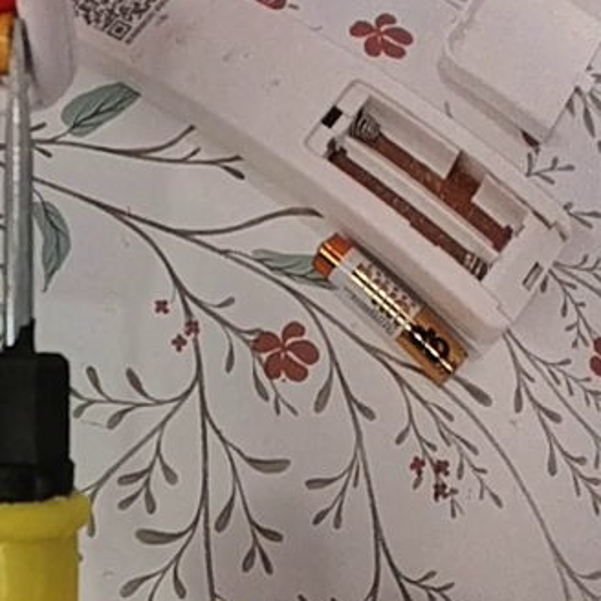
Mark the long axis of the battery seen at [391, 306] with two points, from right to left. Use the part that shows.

[459, 368] and [320, 247]

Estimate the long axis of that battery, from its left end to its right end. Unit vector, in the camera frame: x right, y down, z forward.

x=0.76, y=0.62, z=-0.17

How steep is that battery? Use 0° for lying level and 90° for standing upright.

1°

